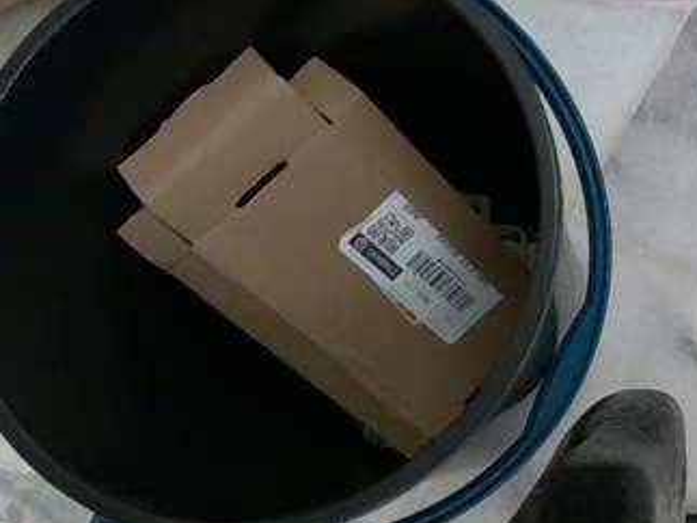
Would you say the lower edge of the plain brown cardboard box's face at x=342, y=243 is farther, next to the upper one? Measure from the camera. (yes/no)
Yes.

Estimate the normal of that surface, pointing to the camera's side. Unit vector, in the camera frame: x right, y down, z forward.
[0.11, 0.25, -0.96]

